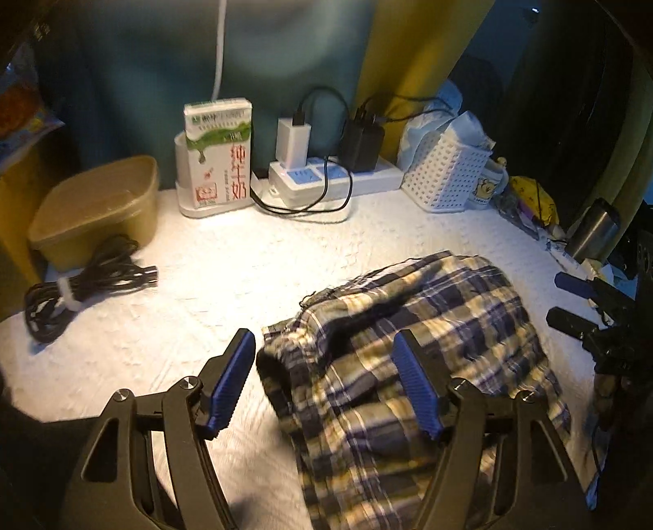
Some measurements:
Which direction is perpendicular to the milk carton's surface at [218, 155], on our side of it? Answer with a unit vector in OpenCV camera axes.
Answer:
x=0.44, y=0.69, z=-0.57
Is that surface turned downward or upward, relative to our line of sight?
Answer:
Down.
